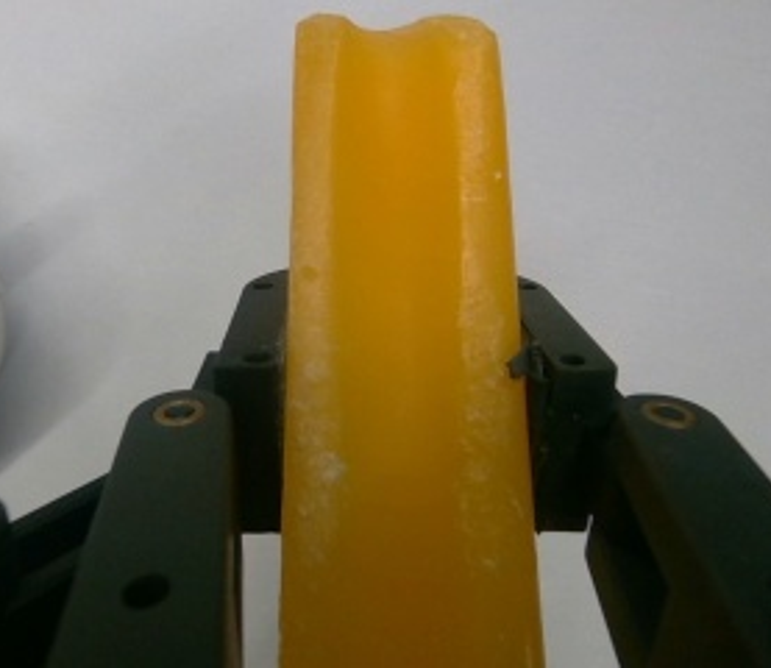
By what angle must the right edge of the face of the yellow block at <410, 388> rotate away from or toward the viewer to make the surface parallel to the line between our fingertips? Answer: turn it 2 degrees toward the viewer
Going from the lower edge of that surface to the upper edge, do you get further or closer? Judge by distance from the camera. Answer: further
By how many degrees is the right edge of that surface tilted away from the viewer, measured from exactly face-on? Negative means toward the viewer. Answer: 8
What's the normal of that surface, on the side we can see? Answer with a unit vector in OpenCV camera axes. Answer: x=0.09, y=-0.26, z=-0.96
